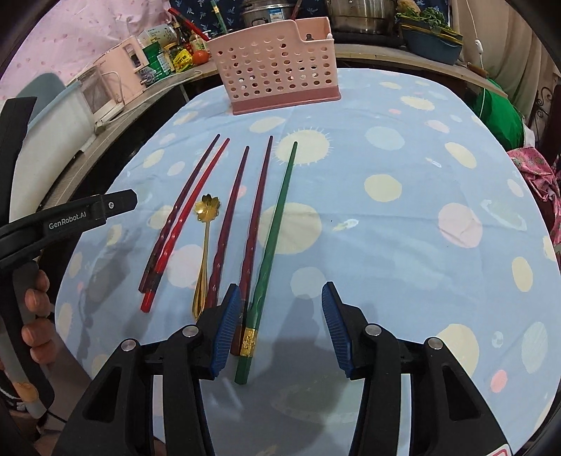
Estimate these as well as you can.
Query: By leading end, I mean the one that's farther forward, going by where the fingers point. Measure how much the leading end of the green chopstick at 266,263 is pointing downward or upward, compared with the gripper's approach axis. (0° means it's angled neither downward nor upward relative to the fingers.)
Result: 43° upward.
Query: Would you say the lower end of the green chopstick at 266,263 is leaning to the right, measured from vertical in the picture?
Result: No.
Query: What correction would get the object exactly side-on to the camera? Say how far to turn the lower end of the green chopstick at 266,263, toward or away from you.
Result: Turn it 34° away from me.
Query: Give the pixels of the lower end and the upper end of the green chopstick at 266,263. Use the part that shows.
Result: 238,384 and 296,142
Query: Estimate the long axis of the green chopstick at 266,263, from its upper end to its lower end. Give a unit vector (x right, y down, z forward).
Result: [-0.19, 0.81, -0.55]
